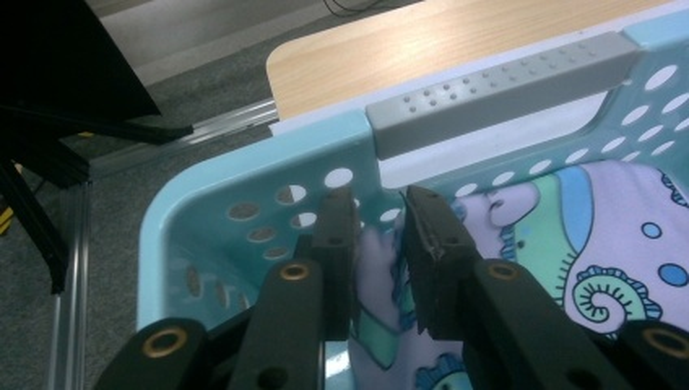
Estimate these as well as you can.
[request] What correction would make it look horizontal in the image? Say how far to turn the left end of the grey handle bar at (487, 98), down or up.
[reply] Turn it 17° up
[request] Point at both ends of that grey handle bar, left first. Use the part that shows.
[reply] (371, 134) and (644, 49)
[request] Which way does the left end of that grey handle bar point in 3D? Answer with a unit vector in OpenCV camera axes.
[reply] x=-0.95, y=0.30, z=-0.02
